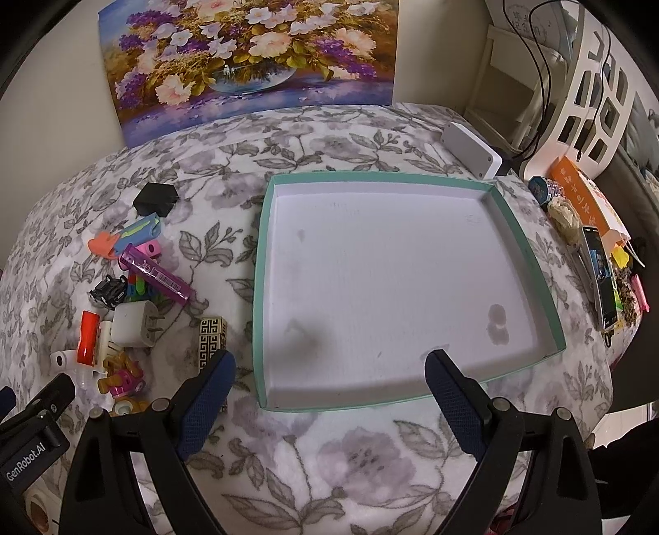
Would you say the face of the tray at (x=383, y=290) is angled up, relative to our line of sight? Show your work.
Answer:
Normal (right, down, forward): [0.02, -0.51, -0.86]
Result: yes
